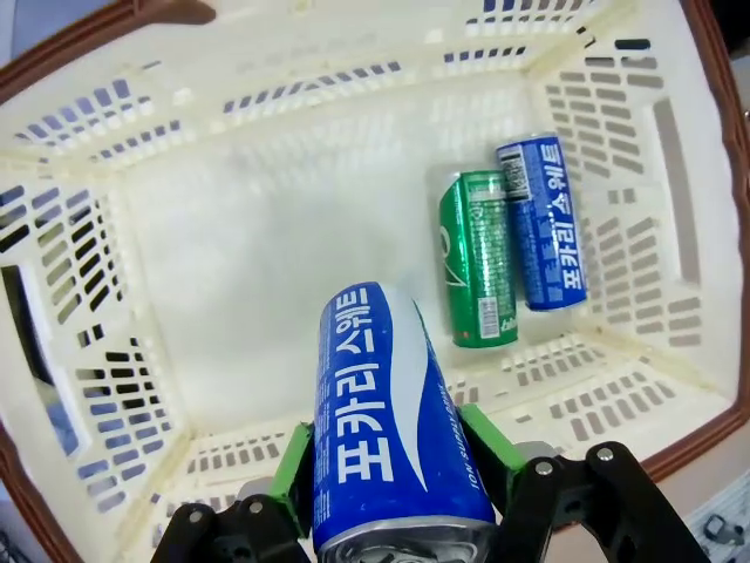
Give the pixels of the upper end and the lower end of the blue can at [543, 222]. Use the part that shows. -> [525, 136] and [557, 309]
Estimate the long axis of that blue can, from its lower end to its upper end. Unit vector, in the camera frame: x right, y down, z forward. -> (-0.22, -0.97, -0.13)
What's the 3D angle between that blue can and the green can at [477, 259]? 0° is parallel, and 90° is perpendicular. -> 6°.
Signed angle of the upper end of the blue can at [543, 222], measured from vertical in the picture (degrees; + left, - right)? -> 11
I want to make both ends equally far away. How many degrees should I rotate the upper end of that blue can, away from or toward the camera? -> Turn it 4° away from the camera.
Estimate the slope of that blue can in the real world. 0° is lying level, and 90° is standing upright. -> 2°.
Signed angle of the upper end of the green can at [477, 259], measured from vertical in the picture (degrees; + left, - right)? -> 5
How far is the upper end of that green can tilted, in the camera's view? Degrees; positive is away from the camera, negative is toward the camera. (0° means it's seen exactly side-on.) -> -7
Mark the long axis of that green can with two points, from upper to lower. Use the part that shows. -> [467, 172] and [484, 347]
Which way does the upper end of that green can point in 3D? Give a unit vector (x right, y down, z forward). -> (-0.12, -0.98, -0.15)
